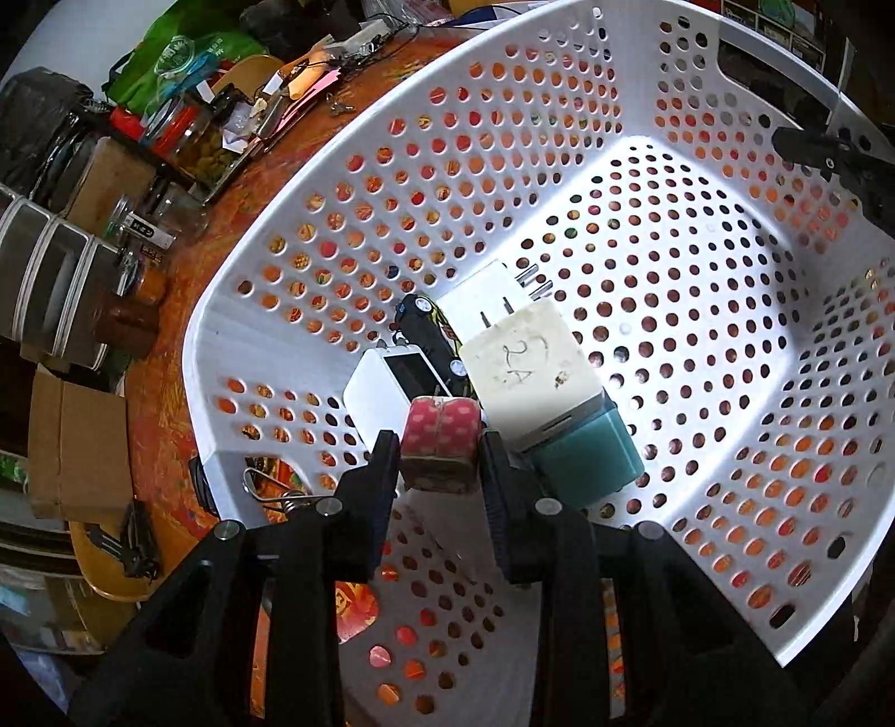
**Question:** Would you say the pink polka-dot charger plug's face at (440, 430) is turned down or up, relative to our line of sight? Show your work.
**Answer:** Normal (right, down, forward): x=-0.09, y=-0.62, z=-0.78
Result: up

